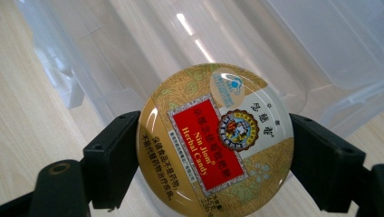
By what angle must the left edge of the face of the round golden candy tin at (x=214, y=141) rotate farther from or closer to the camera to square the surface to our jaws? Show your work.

Normal (right, down, forward): x=-0.02, y=-0.05, z=-1.00
Line between the fingertips: x=1.00, y=0.01, z=0.01
Result: Turn it closer to the camera by 2°

